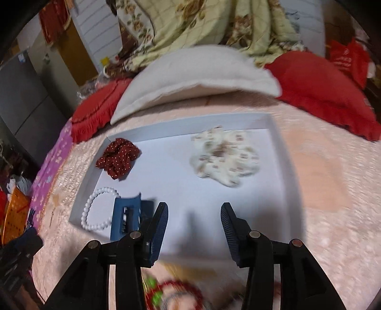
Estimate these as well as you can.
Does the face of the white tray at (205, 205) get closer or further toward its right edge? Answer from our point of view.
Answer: Closer
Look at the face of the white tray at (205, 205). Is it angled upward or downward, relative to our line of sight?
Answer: Up
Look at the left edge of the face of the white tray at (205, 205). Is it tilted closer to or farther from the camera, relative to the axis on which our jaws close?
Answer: Farther
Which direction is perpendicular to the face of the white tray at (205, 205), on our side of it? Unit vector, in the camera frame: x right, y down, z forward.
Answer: [-0.25, -0.64, -0.73]
